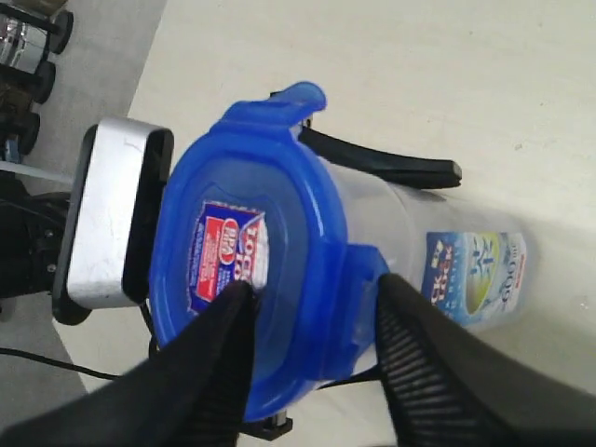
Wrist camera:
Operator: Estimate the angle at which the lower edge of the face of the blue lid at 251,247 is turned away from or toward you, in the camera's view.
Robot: Toward me by 2 degrees
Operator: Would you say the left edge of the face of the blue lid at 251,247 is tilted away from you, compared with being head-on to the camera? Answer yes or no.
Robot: Yes
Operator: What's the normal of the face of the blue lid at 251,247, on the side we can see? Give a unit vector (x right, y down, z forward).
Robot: [-0.68, -0.06, -0.73]
